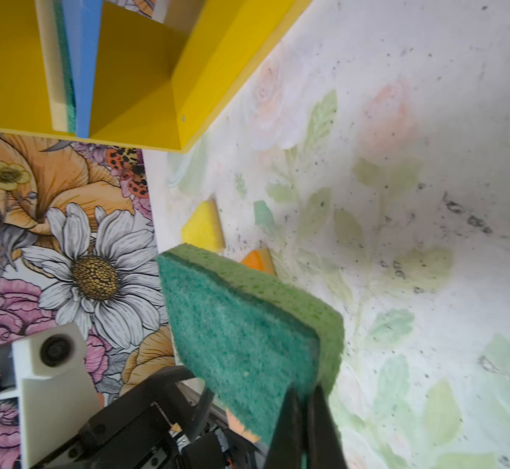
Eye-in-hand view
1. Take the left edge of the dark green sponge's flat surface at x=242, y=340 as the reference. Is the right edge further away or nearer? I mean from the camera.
Nearer.
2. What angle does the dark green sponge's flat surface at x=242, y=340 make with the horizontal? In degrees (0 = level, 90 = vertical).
9 deg.
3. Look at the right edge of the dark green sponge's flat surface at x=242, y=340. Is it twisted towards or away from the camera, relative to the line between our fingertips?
Towards.
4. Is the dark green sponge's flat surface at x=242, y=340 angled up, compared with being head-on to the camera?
Nope.
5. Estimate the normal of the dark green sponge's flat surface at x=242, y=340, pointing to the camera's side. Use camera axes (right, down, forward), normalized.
x=-0.79, y=0.23, z=-0.58
